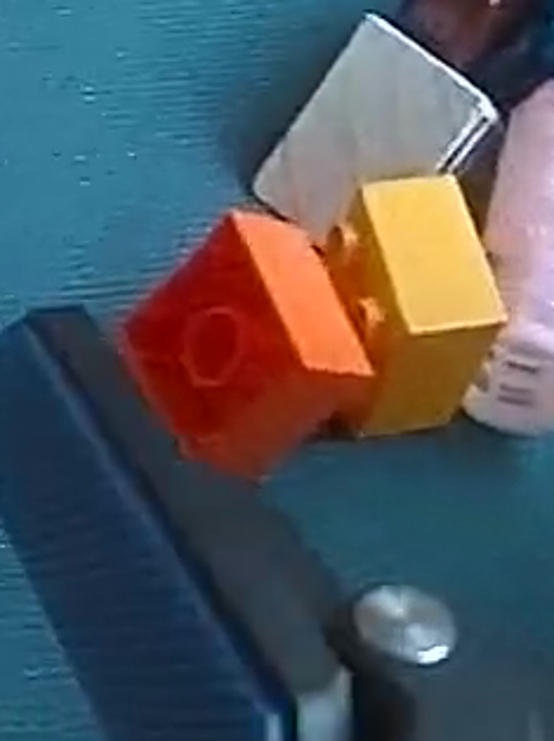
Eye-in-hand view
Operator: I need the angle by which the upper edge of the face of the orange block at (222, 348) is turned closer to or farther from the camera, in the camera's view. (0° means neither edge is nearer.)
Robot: 5° farther from the camera.
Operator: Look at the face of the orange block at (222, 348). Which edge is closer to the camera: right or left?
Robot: The right edge.
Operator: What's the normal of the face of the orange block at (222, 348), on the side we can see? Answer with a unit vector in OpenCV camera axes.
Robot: (-0.66, -0.05, -0.75)
